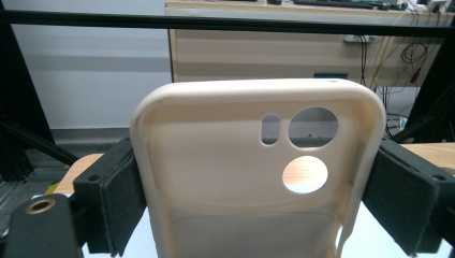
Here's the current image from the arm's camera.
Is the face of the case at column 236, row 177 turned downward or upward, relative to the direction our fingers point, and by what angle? downward by 5°
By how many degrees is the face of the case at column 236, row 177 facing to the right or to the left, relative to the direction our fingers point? to the right by 3°
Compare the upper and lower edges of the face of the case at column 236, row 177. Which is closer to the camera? the upper edge
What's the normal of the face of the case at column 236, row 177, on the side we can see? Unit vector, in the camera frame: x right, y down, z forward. (0.05, 0.39, -0.92)
